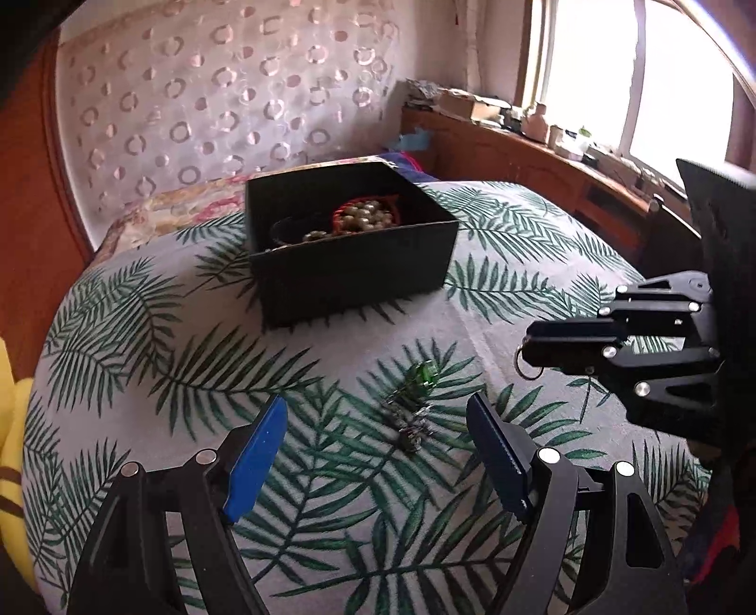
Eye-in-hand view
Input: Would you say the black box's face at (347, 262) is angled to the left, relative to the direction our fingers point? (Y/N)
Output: N
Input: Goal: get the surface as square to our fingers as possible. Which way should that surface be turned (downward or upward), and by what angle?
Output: turn it upward by 34 degrees
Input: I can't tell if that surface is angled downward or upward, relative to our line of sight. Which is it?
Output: downward
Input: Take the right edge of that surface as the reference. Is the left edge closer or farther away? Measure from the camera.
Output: closer
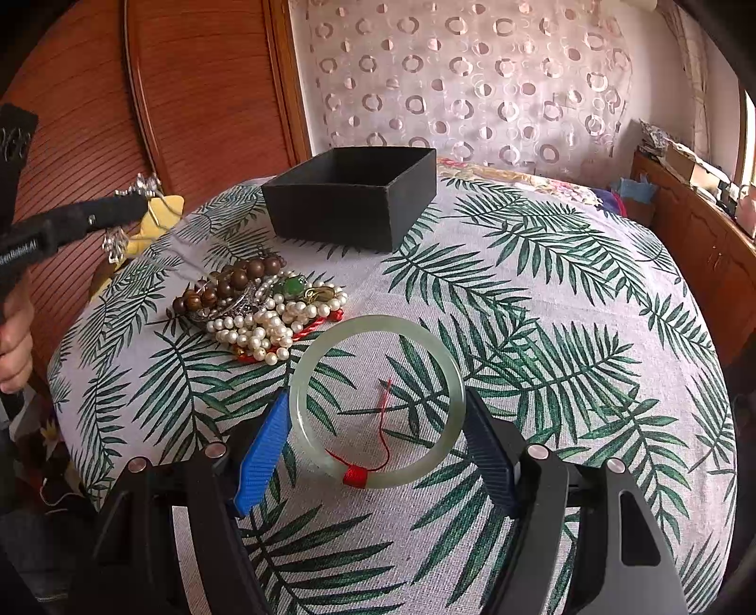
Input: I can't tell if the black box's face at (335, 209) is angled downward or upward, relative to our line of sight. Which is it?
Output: downward
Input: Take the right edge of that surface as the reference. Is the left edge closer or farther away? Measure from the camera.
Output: farther away
